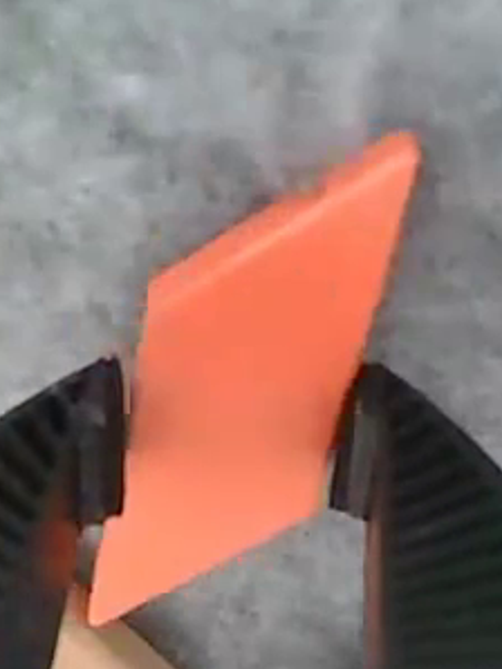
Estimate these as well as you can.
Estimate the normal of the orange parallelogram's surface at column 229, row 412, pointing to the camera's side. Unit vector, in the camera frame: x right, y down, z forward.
x=0.05, y=0.52, z=-0.85
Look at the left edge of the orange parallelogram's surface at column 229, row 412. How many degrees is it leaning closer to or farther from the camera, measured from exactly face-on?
closer to the camera by 2°
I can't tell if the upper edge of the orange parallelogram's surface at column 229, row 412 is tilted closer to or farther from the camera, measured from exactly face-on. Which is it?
closer to the camera
